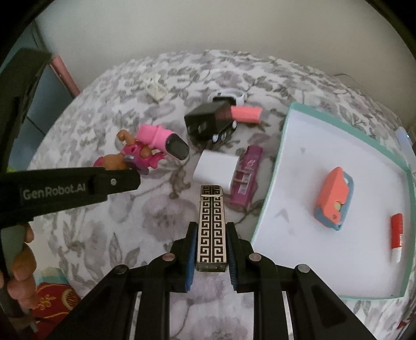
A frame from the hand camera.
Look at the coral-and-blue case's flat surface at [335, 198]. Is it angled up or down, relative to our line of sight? up
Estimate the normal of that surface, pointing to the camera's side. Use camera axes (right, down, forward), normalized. x=-0.13, y=-0.47, z=-0.87
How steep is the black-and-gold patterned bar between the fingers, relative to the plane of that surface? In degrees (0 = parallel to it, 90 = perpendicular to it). 32 degrees
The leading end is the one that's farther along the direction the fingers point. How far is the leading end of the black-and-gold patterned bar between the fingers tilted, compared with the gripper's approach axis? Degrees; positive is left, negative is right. -1
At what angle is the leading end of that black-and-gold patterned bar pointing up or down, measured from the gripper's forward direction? up by 20 degrees
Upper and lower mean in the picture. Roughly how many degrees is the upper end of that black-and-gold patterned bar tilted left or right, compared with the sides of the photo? right by 1 degree
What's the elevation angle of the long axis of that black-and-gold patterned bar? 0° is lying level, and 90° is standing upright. 31 degrees
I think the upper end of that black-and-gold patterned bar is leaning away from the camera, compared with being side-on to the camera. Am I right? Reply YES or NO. YES
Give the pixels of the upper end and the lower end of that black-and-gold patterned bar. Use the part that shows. [212, 185] and [211, 272]
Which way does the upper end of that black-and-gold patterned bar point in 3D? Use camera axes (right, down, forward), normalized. x=0.03, y=-0.49, z=0.87
